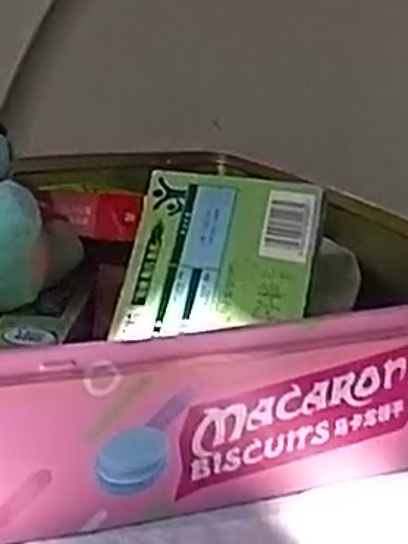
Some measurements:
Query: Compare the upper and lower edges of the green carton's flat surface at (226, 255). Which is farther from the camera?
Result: Upper.
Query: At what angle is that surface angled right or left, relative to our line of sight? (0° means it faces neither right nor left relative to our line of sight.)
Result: 7 degrees left.
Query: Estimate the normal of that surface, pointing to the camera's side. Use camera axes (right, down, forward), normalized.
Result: x=-0.11, y=-0.61, z=-0.78
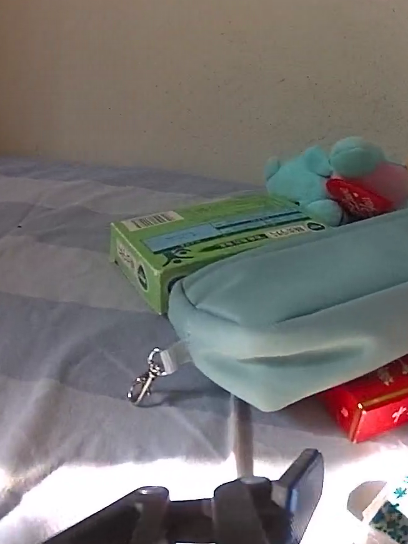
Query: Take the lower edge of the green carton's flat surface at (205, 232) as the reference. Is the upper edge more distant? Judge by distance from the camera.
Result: Yes.
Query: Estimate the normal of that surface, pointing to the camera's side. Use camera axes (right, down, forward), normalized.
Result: x=-0.01, y=-0.87, z=-0.49
